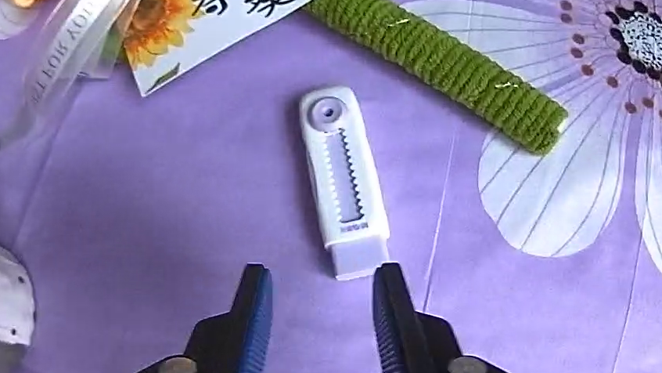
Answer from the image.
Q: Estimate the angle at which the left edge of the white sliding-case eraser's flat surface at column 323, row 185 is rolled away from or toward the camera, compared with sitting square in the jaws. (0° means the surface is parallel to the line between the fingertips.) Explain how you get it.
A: Normal (right, down, forward): (-0.12, -0.38, -0.92)
Line between the fingertips: (1.00, 0.00, 0.02)
Result: 8° away from the camera.
